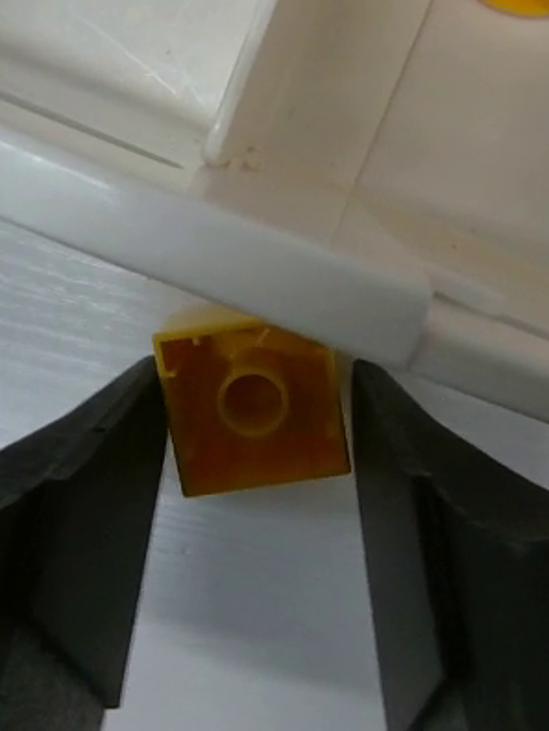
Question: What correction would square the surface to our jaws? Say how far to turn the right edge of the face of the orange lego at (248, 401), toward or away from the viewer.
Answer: 0°

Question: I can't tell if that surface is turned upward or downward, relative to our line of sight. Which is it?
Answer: Down

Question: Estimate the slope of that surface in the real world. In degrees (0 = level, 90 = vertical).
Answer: 3°

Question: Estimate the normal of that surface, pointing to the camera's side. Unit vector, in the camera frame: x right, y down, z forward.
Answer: (-0.02, 0.23, -0.97)

